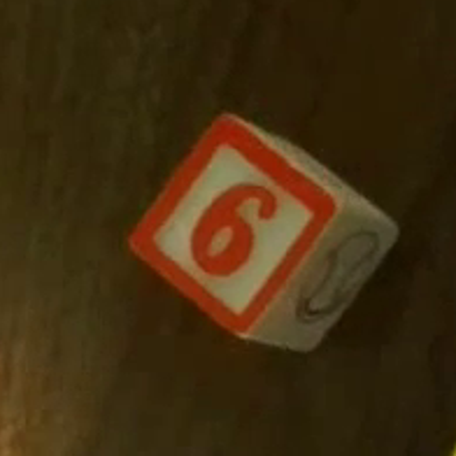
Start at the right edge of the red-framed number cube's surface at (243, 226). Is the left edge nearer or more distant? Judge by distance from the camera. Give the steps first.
Normal (right, down, forward): x=-0.44, y=-0.15, z=-0.89
Result: More distant.
